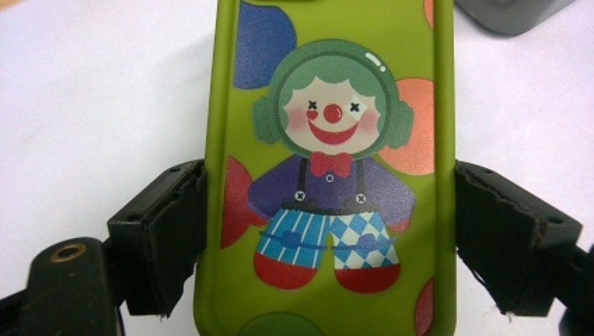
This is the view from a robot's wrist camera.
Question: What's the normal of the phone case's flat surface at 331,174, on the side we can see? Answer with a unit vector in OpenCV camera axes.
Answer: (0.01, -0.10, -0.99)

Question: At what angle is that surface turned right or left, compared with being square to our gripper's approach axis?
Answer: 0 deg

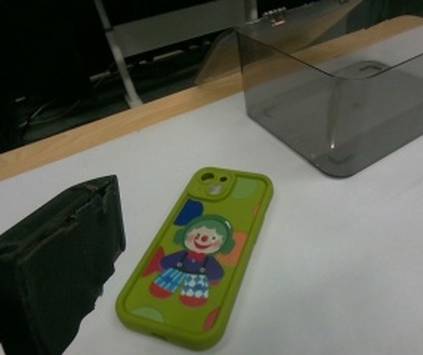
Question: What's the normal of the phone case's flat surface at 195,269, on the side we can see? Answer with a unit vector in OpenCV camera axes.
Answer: (-0.15, -0.73, -0.67)

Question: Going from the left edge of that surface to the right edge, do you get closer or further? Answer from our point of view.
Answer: closer

